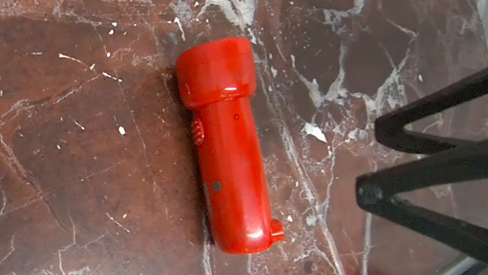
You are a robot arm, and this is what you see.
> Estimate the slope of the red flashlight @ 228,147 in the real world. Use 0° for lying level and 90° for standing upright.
6 degrees
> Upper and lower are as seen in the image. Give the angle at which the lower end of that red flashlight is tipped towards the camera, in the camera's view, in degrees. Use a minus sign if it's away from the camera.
-4
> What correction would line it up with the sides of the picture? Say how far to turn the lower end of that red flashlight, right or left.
Turn it 9 degrees left
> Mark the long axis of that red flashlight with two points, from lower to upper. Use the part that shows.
244,253 and 212,41
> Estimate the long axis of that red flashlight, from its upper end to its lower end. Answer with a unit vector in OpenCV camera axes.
x=0.16, y=0.99, z=0.05
